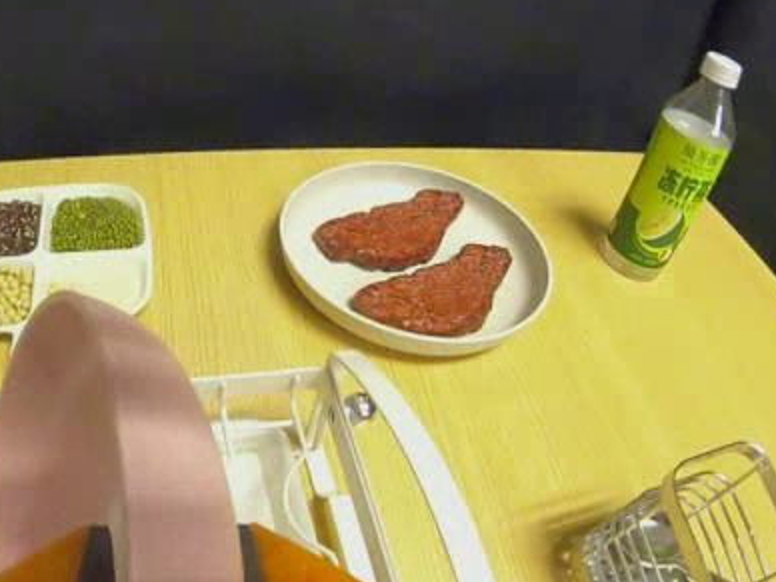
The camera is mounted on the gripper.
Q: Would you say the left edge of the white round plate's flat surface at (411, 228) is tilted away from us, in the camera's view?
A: No.
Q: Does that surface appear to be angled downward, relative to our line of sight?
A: No.
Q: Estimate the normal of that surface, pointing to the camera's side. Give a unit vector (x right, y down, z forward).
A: (0.20, -0.67, -0.72)
